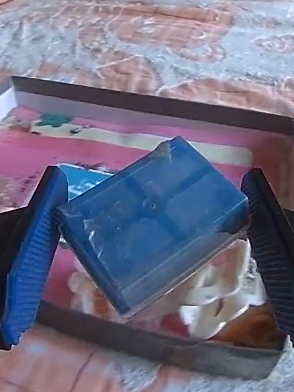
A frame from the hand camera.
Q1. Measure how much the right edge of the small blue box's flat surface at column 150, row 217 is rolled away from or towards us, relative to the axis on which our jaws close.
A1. Towards by 4°

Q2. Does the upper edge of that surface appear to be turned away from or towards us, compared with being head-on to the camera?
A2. Away

